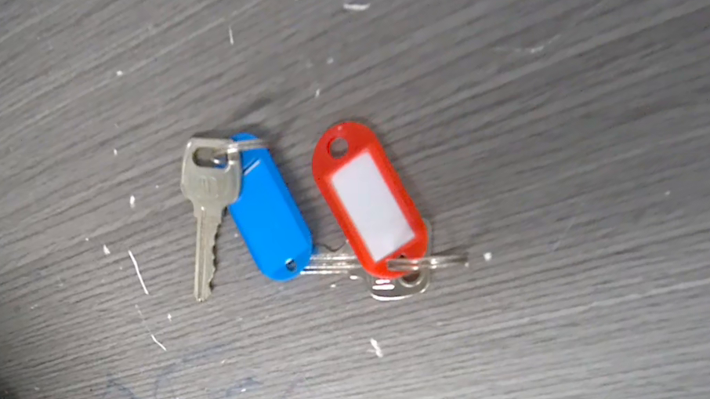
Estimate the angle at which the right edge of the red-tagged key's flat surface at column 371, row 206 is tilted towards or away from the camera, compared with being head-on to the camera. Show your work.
Normal (right, down, forward): x=-0.18, y=-0.03, z=-0.98
Result: 9 deg towards.
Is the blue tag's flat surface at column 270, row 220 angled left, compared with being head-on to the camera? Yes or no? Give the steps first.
Normal (right, down, forward): x=-0.19, y=-0.01, z=-0.98
Result: Yes.
